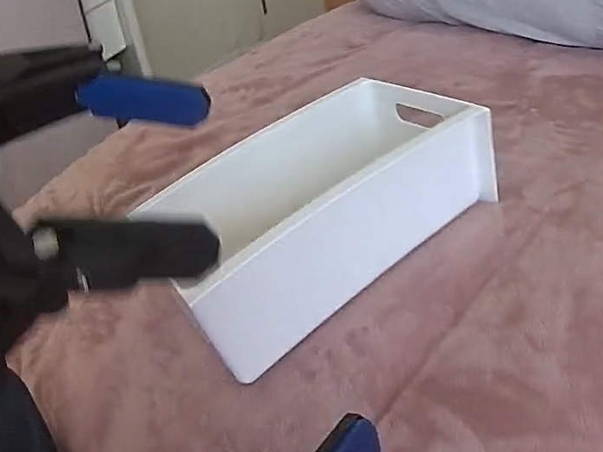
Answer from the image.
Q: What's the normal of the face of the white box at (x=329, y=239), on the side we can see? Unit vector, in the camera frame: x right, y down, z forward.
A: (0.55, 0.41, -0.73)
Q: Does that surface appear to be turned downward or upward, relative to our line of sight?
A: Down.
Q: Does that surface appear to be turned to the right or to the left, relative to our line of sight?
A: Right.
